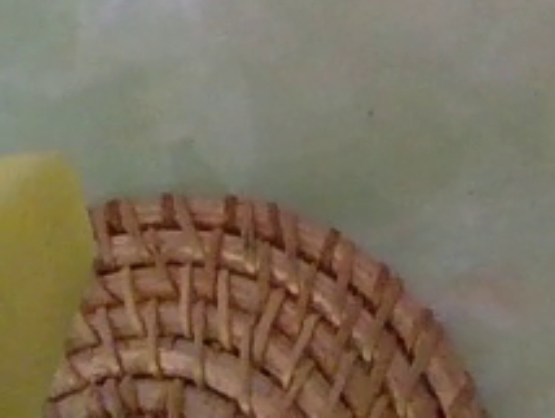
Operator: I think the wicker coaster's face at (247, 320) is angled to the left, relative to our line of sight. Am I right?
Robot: yep
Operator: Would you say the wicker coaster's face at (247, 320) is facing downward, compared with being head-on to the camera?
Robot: nope
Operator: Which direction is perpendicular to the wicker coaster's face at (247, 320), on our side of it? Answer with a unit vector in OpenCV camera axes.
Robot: [-0.29, -0.31, -0.90]
